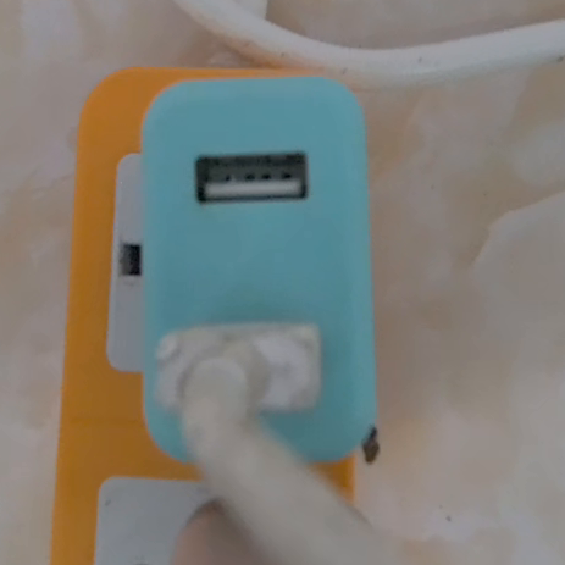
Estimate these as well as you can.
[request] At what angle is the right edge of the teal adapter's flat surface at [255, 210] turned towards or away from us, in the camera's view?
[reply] 0 deg
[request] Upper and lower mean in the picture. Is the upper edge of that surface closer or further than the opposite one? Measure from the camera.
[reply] Further
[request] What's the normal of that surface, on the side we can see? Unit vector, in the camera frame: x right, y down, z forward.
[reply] x=0.04, y=-0.09, z=-1.00
